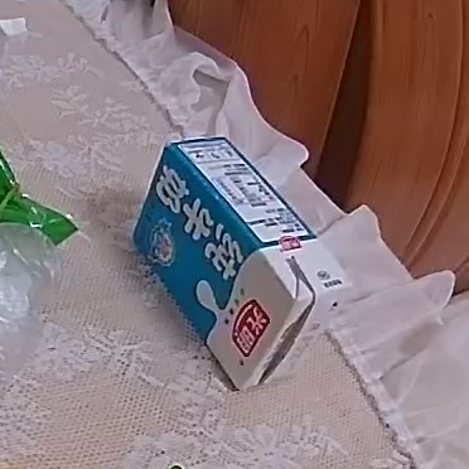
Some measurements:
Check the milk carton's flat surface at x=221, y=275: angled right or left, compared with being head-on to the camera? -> left
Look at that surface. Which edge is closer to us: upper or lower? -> upper
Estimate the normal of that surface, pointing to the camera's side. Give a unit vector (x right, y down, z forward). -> [-0.73, 0.11, -0.68]
